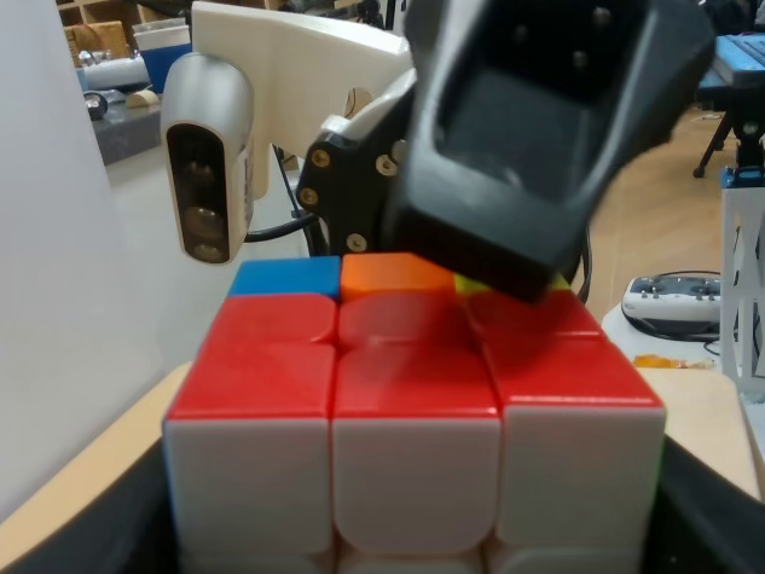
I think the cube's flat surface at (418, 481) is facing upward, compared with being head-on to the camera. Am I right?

no

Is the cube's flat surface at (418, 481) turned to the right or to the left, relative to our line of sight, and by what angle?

right by 4°

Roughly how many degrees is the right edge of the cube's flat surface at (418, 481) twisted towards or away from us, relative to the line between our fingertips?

0°

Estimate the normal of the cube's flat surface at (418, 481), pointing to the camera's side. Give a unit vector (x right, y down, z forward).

x=0.02, y=0.39, z=-0.92

